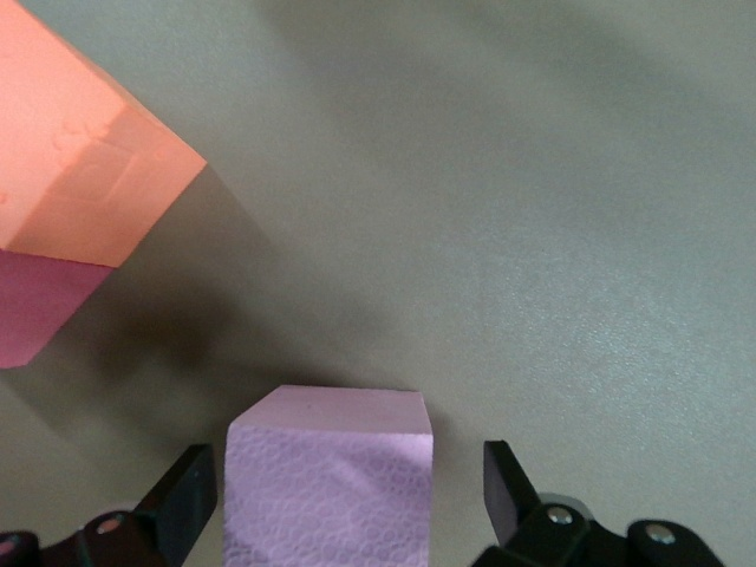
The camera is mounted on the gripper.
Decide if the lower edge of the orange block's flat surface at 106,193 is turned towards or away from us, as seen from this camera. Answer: Away from us
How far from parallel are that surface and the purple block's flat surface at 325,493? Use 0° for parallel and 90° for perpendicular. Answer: 89 degrees
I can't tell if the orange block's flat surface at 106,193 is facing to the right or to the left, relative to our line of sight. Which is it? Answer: To the right
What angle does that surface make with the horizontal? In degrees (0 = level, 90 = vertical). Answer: 89 degrees
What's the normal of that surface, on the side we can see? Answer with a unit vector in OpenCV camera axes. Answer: (0.75, 0.66, -0.10)
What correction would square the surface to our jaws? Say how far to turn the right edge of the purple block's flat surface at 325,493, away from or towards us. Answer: Turn it 2 degrees away from us
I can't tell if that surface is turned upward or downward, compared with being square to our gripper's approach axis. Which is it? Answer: Upward
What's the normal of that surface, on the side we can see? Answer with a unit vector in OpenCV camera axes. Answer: (-0.04, -0.09, -0.99)
